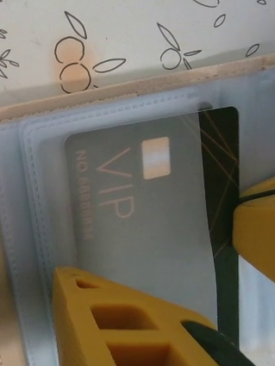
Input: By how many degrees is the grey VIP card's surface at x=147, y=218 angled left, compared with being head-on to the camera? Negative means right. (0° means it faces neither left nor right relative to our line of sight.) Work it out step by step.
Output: Normal (right, down, forward): x=0.48, y=0.23, z=-0.85
Result: -32
